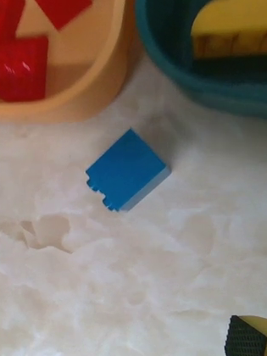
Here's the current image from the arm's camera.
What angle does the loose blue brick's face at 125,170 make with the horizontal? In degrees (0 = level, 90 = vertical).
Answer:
1°
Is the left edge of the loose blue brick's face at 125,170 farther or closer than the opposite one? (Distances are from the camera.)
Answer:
farther
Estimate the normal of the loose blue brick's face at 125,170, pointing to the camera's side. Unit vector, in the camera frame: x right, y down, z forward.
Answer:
[-0.19, -0.11, -0.98]
